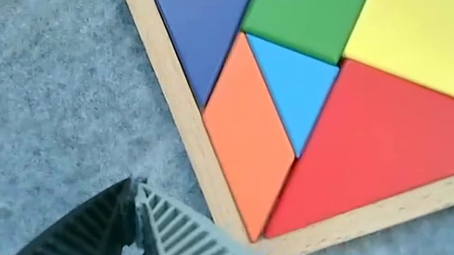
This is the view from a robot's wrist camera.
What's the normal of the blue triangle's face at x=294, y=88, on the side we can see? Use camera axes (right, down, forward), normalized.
(-0.05, -0.03, -1.00)

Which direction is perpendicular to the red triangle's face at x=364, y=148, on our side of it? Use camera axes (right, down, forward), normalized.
(-0.02, -0.01, -1.00)

